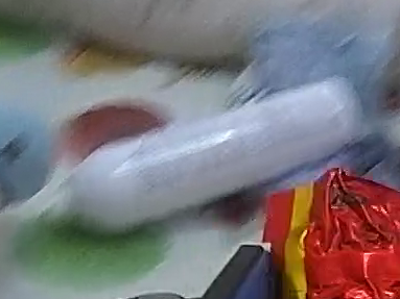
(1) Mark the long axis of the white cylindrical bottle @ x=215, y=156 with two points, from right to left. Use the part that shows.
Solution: x=359, y=105 and x=71, y=207
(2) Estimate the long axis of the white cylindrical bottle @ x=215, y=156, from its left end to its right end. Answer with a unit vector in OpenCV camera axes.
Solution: [0.90, -0.32, 0.31]
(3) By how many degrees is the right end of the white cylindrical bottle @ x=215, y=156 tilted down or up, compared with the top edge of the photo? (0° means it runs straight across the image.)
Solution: up by 20°
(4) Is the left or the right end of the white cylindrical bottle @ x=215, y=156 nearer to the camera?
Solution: the left end
